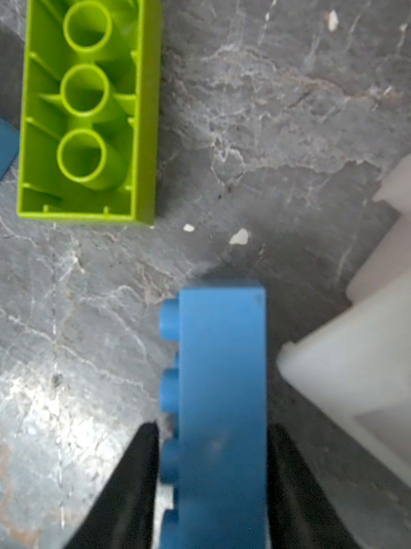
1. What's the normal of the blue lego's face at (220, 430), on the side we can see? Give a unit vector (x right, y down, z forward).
[-0.06, 0.00, -1.00]
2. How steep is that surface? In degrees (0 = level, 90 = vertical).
4 degrees
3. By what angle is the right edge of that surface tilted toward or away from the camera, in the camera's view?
1 degree toward
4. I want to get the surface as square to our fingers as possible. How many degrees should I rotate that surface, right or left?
turn it 3 degrees right
